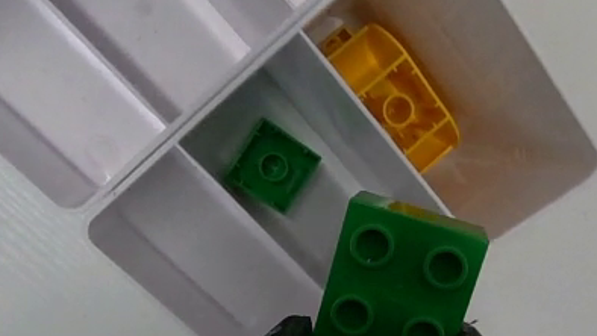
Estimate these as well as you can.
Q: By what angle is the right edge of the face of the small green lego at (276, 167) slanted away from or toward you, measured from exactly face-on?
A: Away by 10 degrees.
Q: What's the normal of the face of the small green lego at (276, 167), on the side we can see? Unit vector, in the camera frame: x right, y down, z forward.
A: [0.20, 0.12, -0.97]
